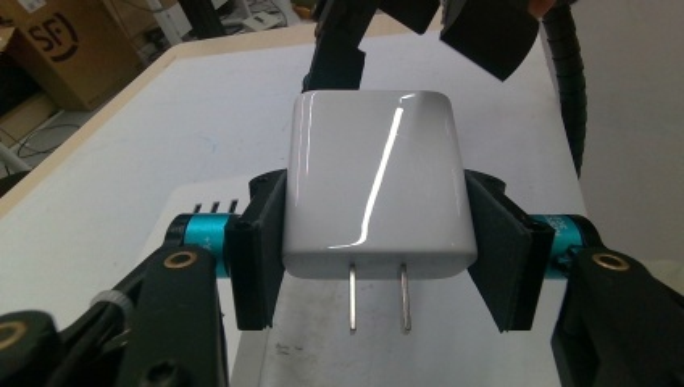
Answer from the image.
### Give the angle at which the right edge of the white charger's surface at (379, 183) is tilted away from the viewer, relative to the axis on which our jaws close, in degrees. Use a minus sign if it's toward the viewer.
0

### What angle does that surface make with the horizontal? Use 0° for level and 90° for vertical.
21°

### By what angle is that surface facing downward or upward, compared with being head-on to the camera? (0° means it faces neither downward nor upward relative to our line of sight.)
28° up

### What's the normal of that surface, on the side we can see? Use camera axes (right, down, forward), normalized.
x=0.01, y=-0.44, z=-0.90

